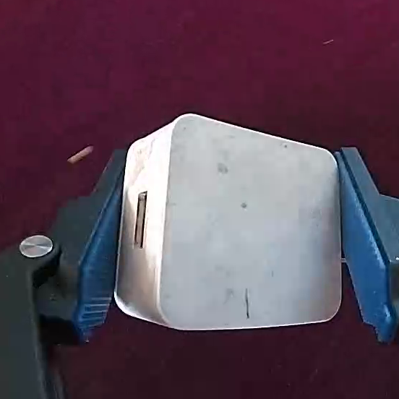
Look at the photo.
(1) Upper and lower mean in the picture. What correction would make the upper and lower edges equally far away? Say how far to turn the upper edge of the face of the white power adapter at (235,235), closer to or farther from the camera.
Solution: turn it 3 deg closer to the camera
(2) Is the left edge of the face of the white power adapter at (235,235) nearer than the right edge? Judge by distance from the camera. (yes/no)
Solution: yes
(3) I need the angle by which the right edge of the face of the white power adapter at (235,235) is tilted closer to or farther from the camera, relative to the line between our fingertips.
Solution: 30 deg farther
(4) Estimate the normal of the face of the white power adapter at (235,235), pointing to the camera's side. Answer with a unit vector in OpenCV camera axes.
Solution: (0.45, -0.10, -0.89)
